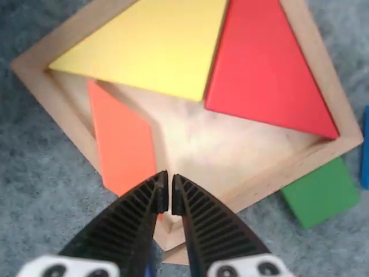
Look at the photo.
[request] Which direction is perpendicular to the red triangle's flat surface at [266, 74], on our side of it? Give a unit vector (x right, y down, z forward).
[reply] x=0.06, y=0.31, z=-0.95
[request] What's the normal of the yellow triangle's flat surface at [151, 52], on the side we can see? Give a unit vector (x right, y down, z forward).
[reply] x=0.03, y=0.30, z=-0.95
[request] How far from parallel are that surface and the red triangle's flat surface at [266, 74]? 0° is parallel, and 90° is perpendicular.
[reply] 2°
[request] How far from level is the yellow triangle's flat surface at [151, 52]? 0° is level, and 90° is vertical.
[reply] 4°
